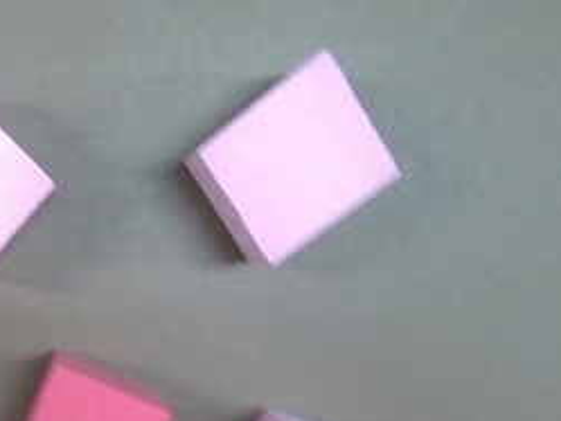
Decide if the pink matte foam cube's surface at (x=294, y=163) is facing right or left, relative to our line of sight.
Right.
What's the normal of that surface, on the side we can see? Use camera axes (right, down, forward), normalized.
[0.16, 0.01, -0.99]
